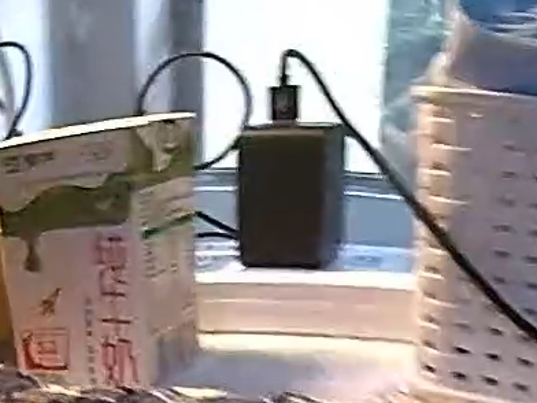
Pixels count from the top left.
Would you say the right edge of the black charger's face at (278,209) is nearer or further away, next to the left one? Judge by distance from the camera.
Nearer.
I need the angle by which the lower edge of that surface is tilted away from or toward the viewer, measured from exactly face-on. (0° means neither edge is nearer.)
8° away from the viewer.
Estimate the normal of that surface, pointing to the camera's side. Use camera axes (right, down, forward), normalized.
x=-0.21, y=0.13, z=-0.97
